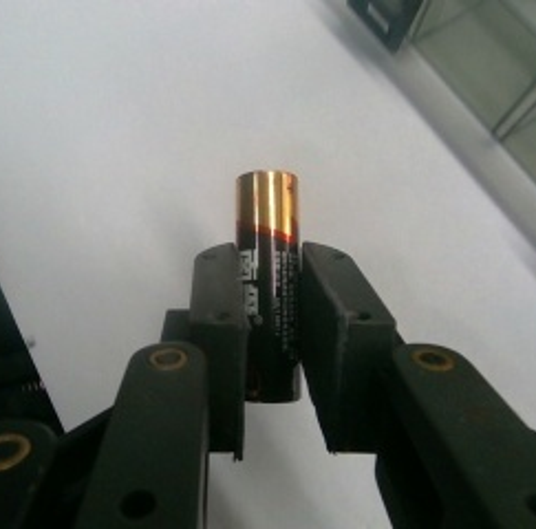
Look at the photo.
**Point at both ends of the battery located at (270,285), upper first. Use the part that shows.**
(265,170) and (275,402)

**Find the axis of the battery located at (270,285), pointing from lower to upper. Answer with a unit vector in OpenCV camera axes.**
(-0.04, -1.00, 0.05)

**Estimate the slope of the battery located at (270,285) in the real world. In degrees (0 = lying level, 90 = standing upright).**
12 degrees

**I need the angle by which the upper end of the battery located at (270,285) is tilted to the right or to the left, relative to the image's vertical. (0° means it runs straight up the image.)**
2 degrees left

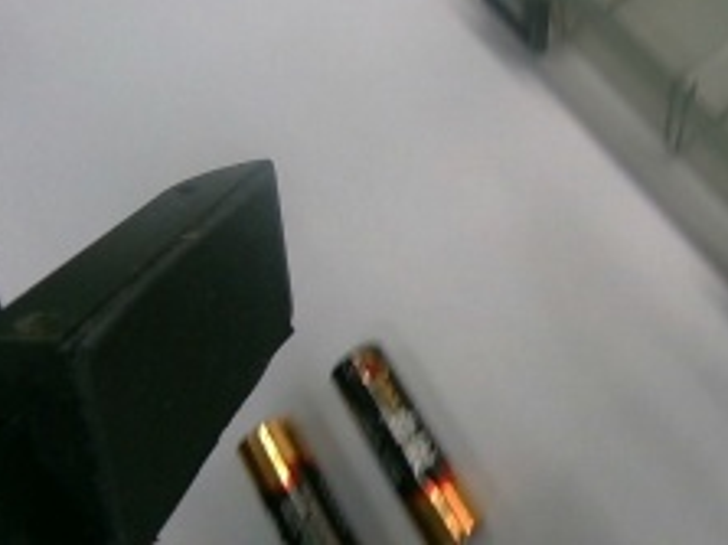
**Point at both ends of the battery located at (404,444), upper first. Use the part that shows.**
(349,353) and (461,540)

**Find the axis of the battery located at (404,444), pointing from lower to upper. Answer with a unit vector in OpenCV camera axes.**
(-0.49, -0.77, 0.42)

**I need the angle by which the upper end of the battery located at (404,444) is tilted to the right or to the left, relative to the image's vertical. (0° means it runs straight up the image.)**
31 degrees left

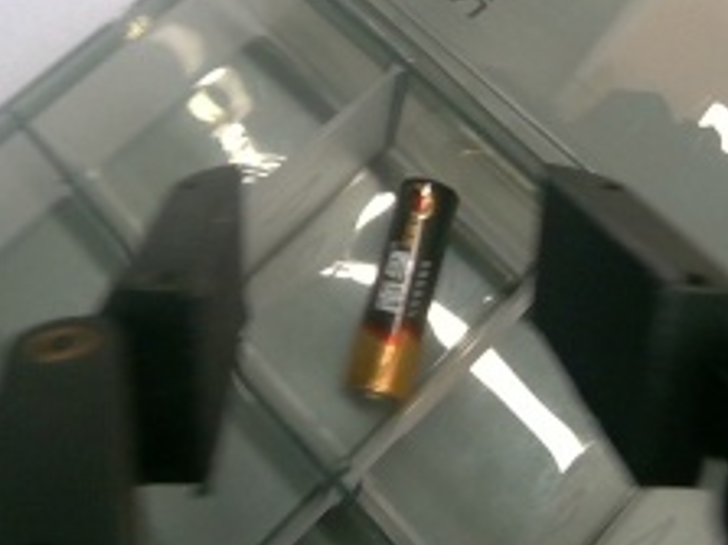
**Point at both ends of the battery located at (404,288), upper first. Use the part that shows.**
(434,180) and (374,398)

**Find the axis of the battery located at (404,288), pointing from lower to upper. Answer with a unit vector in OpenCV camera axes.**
(0.28, -0.94, 0.20)

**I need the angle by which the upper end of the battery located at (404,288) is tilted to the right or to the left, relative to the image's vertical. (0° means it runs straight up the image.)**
15 degrees right

